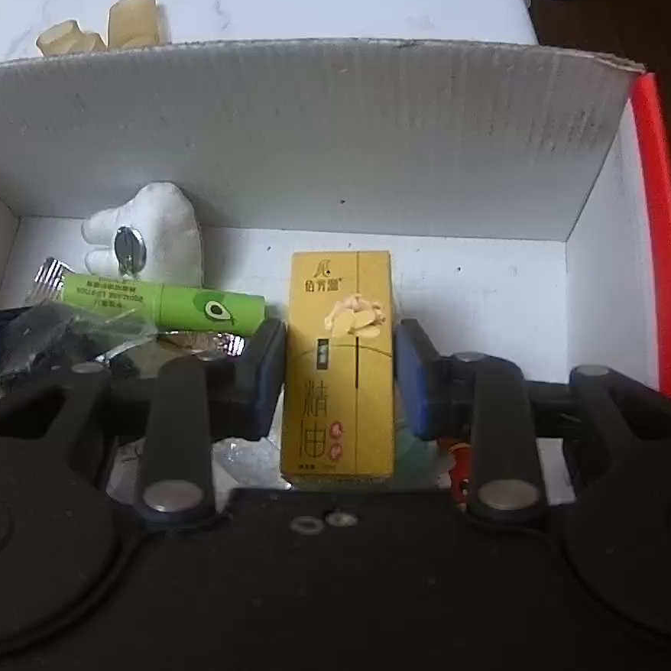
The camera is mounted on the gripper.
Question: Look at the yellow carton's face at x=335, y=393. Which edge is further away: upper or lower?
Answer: The upper edge

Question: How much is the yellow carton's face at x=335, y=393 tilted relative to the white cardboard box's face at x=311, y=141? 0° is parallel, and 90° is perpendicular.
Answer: 87 degrees

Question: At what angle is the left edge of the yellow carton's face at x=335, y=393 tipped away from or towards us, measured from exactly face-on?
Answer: Away from us by 6 degrees

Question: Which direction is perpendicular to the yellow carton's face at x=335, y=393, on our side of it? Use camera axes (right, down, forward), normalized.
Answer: [-0.10, -0.38, -0.92]

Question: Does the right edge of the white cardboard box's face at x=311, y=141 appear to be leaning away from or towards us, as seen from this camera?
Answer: Towards us

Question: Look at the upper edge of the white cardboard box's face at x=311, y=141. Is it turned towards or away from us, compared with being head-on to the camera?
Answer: Towards us

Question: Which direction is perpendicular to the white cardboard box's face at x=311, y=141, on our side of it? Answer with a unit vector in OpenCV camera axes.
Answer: [-0.12, 0.94, -0.31]

